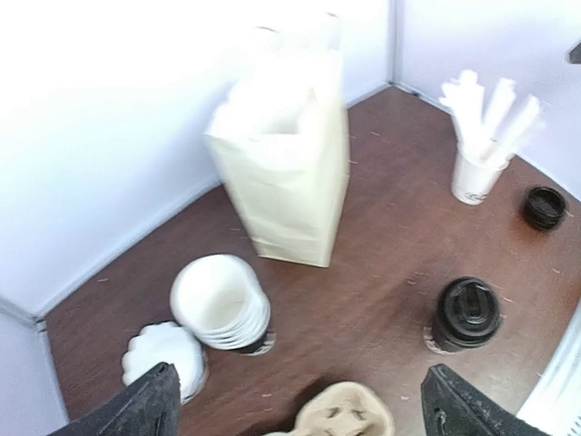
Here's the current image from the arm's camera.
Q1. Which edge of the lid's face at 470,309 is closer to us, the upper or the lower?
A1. the lower edge

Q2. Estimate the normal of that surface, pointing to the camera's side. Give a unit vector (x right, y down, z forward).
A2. [-0.15, -0.54, -0.83]

